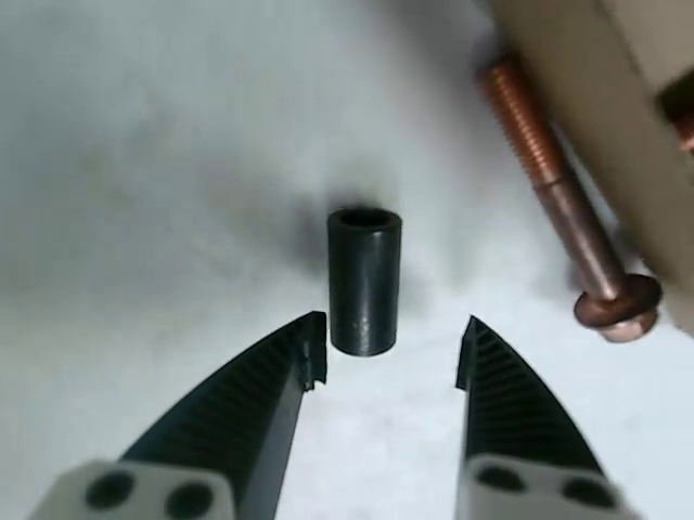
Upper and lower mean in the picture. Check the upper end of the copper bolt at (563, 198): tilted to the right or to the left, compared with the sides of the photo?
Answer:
Left
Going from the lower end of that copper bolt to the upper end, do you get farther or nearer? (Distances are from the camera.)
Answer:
Nearer
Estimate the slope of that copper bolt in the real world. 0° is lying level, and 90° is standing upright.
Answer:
5°
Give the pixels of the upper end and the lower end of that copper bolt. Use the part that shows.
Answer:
(494, 64) and (636, 338)
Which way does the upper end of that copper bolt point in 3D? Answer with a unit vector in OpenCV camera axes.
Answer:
[-0.54, -0.80, -0.24]
